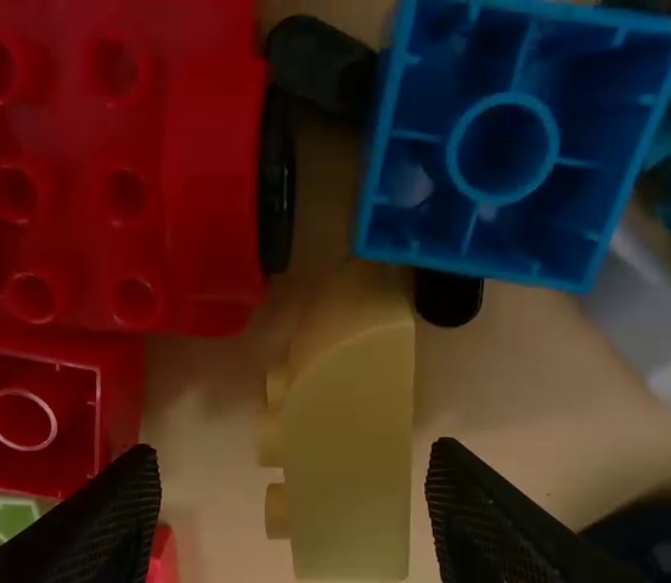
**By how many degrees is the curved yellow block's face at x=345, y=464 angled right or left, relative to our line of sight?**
right by 5 deg

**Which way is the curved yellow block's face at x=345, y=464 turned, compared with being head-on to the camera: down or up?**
down

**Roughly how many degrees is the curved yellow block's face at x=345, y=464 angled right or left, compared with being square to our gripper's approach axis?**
left by 2 deg

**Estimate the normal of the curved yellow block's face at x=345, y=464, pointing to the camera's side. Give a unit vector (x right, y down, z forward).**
[0.05, 0.40, -0.92]

